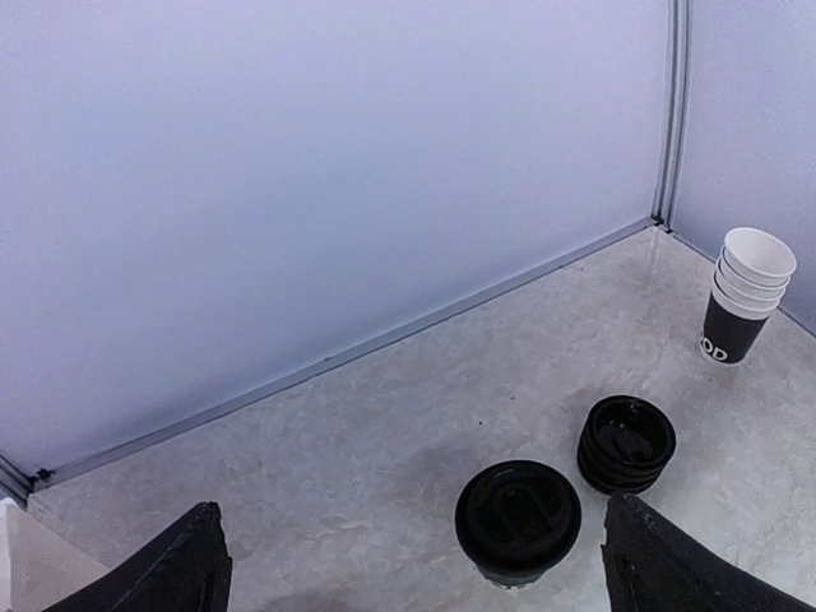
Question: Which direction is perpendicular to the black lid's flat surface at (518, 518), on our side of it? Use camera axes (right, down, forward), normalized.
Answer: x=-0.11, y=-0.76, z=-0.64

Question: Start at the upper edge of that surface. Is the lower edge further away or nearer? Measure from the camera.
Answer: nearer

